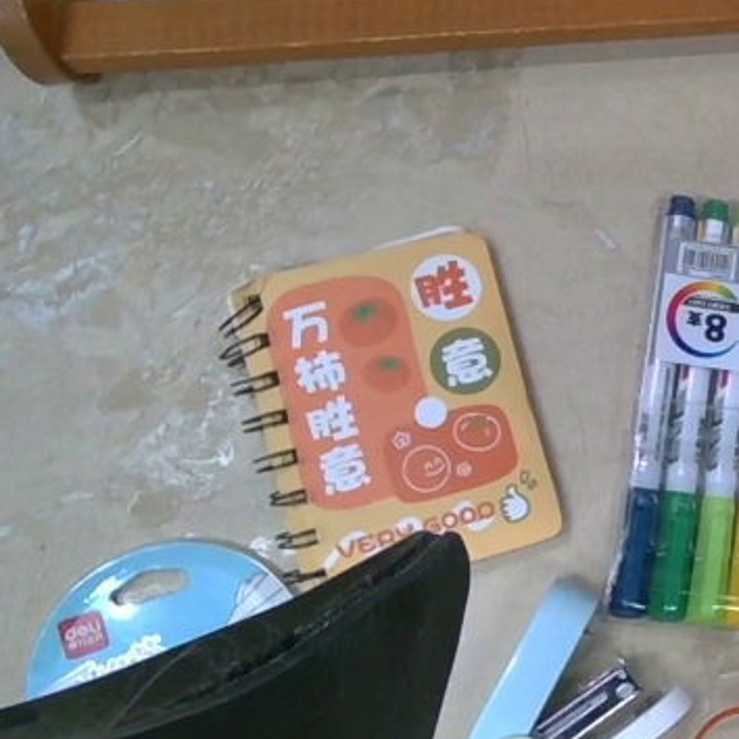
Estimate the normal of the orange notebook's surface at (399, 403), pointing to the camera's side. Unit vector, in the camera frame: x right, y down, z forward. [-0.21, -0.19, -0.96]
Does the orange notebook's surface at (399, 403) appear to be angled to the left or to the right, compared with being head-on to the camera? left
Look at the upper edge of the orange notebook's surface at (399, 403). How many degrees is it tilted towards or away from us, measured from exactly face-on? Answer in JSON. {"direction": "away", "degrees": 9}
